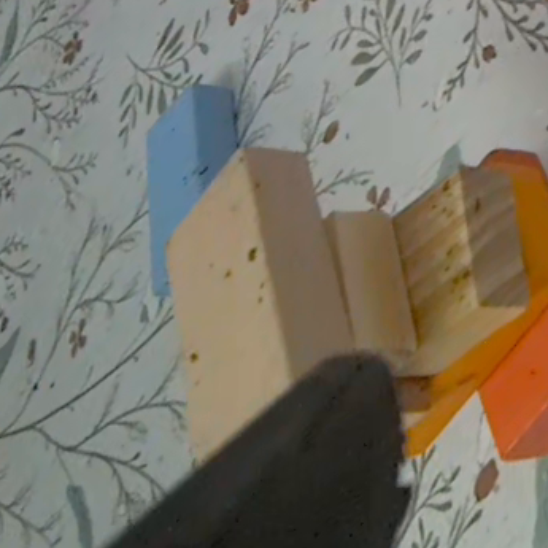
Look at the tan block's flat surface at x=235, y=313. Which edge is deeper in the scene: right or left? Left
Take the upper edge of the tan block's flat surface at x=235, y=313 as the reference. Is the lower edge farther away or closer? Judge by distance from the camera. Closer
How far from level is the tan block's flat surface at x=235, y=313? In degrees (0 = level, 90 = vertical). 0°
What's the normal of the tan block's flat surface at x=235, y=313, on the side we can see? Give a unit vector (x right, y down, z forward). [-0.85, -0.11, -0.51]
